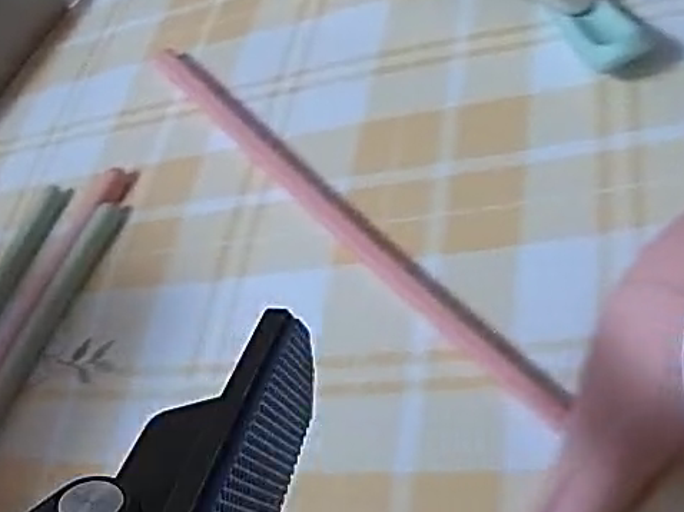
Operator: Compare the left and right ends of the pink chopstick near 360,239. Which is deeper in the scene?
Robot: The left end.
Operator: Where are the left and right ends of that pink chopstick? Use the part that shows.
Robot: 162,50 and 567,419
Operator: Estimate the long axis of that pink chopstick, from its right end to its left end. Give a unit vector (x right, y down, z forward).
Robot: x=-0.52, y=-0.51, z=0.69
